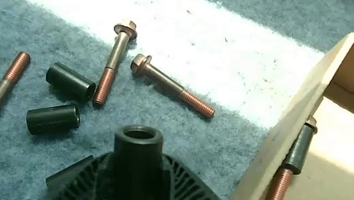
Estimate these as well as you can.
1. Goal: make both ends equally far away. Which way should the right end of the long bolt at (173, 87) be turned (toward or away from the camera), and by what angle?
turn it 3° away from the camera
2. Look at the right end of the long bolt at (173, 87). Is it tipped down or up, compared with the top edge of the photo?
down
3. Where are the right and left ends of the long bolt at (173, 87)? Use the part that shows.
(213, 115) and (133, 59)
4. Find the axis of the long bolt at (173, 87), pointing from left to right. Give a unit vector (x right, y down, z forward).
x=0.81, y=0.58, z=-0.01
